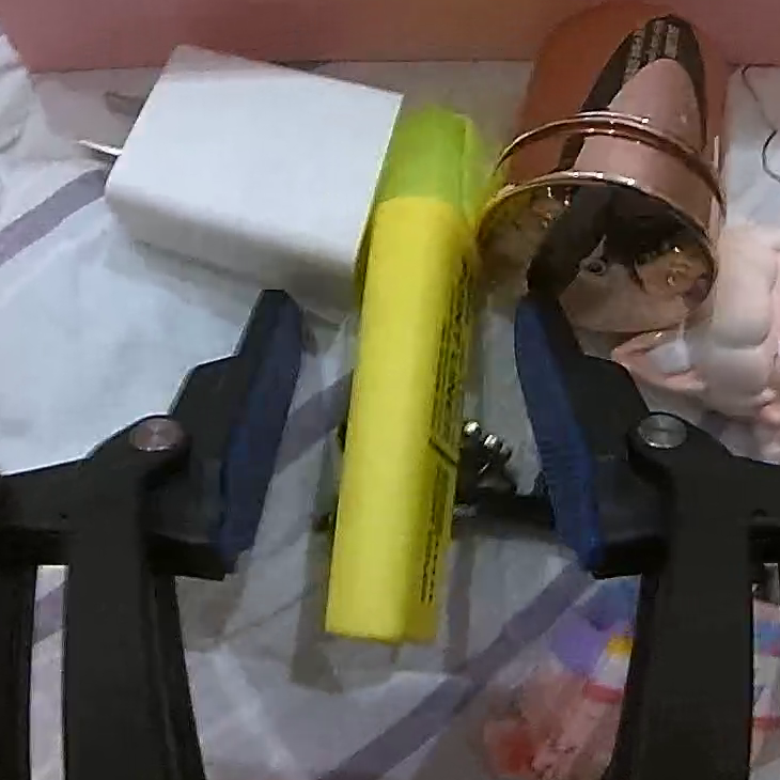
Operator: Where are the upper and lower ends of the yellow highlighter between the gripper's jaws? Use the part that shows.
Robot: 436,107 and 377,641
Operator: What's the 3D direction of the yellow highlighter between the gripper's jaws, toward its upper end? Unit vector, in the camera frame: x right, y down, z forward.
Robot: [0.11, -0.98, 0.18]
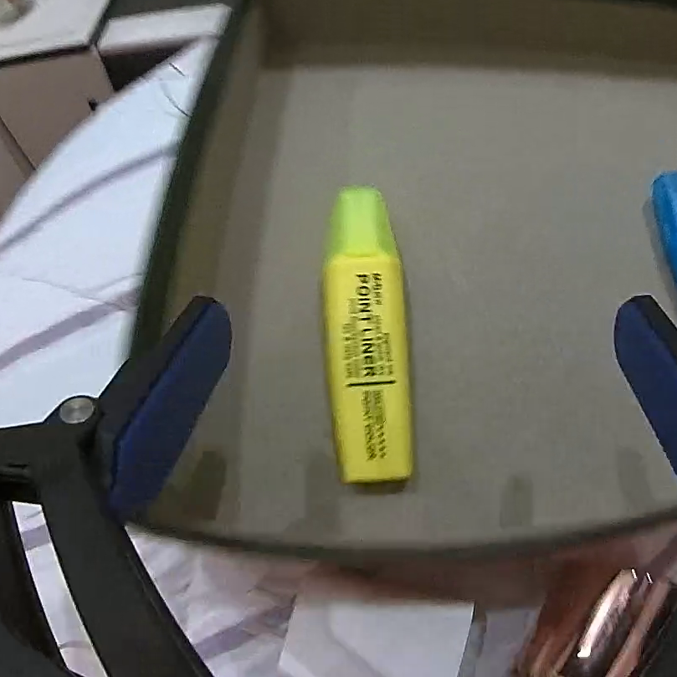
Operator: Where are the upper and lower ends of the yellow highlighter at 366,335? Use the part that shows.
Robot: 358,187 and 376,482
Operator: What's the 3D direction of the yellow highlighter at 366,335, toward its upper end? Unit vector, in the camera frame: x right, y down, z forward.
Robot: [-0.03, -0.97, 0.25]
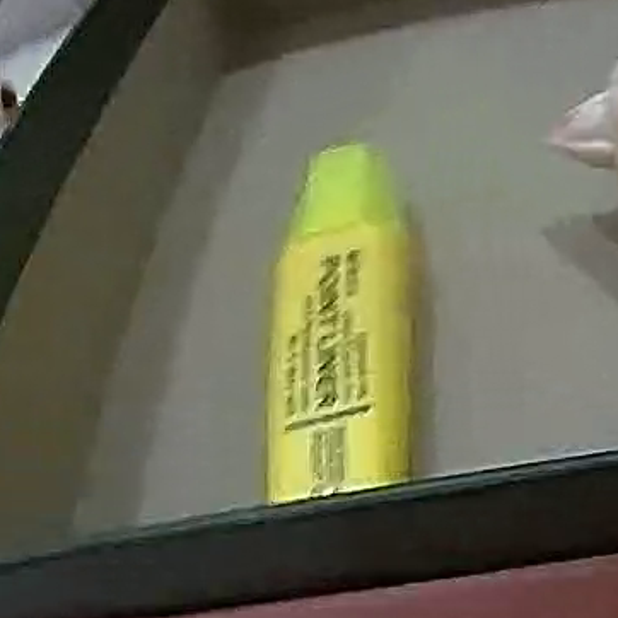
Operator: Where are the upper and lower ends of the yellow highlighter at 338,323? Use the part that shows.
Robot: 351,143 and 333,503
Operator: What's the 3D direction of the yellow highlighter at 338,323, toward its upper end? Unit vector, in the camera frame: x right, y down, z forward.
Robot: [0.04, -0.73, 0.68]
